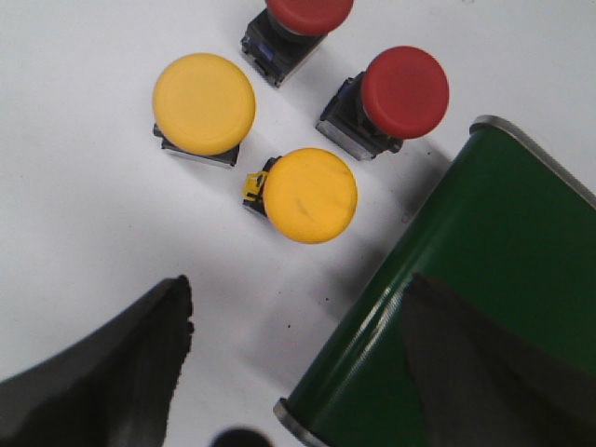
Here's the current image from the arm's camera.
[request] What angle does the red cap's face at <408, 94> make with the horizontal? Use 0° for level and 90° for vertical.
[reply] 1°
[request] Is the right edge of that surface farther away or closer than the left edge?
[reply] farther away
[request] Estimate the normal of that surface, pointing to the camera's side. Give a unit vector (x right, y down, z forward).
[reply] (0.19, 0.01, -0.98)
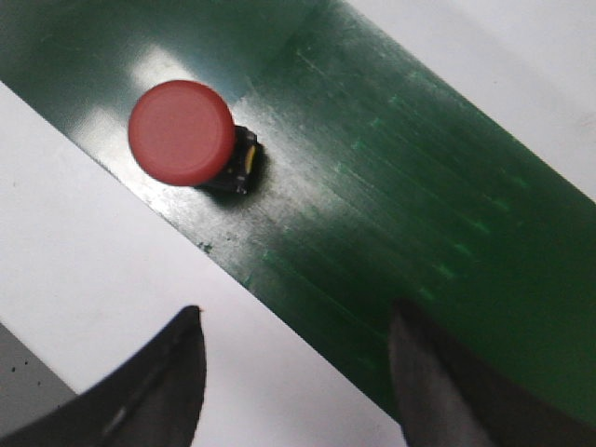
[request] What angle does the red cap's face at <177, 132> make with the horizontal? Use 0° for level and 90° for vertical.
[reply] 1°
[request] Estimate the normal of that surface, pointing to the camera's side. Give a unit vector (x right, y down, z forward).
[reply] (0.00, -0.01, -1.00)
